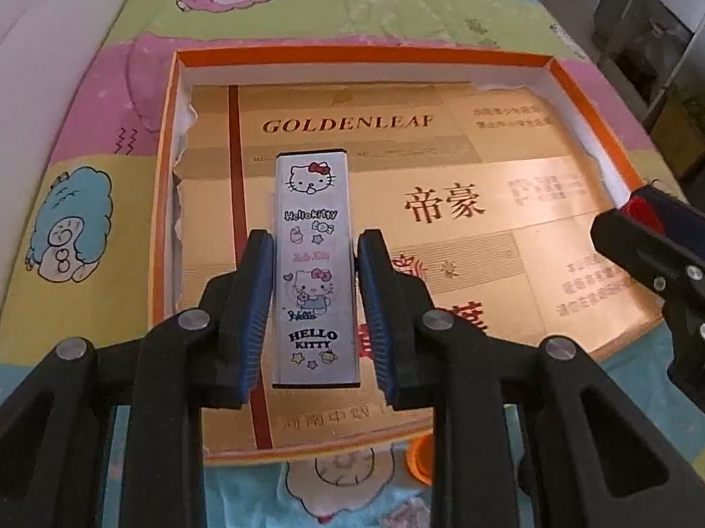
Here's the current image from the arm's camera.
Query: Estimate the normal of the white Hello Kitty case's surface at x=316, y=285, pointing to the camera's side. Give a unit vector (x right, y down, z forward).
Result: [0.02, -0.28, -0.96]
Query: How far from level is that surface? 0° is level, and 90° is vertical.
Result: 13°
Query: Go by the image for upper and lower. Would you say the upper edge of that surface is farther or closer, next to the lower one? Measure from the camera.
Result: farther
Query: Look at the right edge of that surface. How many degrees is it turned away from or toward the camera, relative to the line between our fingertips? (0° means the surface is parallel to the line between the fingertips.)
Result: 4° toward the camera
